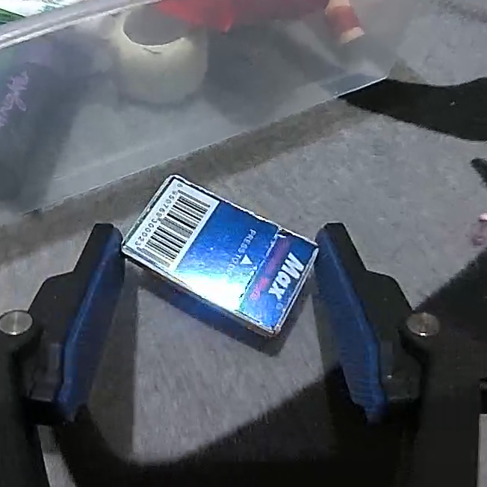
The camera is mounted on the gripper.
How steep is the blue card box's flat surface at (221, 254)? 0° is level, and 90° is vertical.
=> 6 deg
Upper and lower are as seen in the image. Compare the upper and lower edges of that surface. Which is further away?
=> the upper edge
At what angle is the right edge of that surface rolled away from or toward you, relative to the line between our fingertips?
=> toward me by 2 deg
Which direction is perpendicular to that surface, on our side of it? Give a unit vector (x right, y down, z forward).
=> [0.03, -0.36, -0.93]
